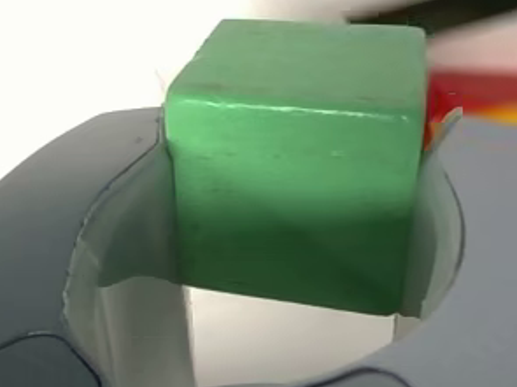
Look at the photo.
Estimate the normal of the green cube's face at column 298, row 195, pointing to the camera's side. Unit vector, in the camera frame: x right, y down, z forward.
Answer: x=-0.18, y=0.47, z=-0.87
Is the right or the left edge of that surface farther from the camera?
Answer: The left edge.
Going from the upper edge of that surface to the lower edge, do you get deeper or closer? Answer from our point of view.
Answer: Deeper.
